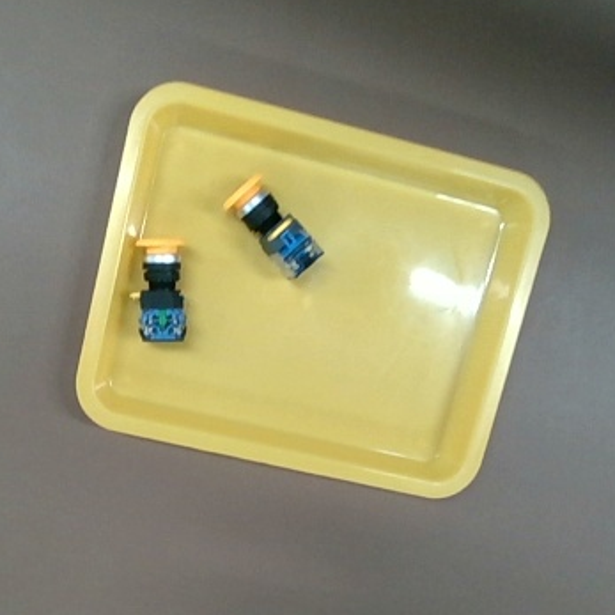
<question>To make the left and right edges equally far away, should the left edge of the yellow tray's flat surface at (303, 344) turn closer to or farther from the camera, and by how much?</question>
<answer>Turn it farther from the camera by 12°</answer>
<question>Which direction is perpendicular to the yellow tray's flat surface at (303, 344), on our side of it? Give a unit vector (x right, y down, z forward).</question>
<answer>x=0.21, y=0.02, z=-0.98</answer>
